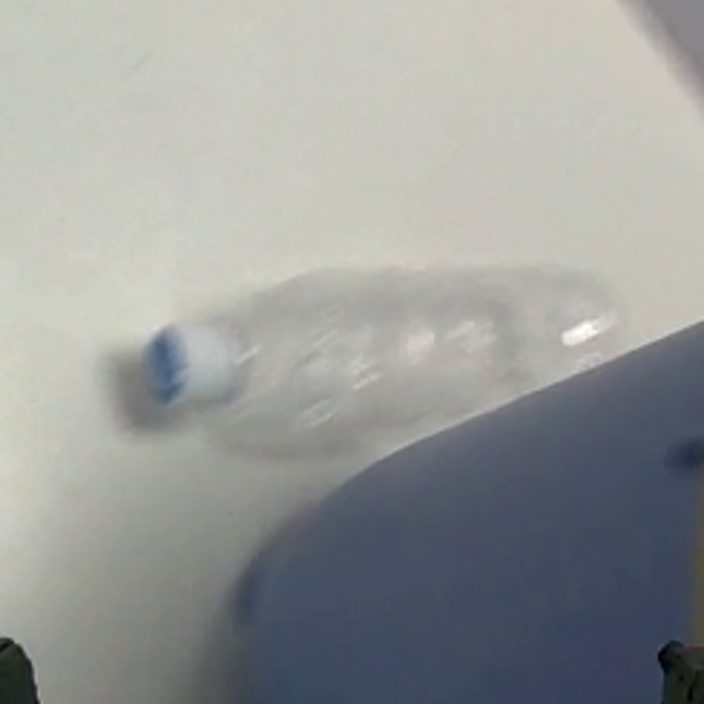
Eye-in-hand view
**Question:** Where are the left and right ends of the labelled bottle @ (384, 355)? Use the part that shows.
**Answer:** (149, 393) and (622, 318)

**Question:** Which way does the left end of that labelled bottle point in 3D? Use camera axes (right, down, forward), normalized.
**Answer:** x=-0.82, y=0.12, z=-0.57

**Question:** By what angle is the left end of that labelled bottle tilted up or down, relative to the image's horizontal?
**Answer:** 9 degrees down.

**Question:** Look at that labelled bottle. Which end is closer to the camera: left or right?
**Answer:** The left end.

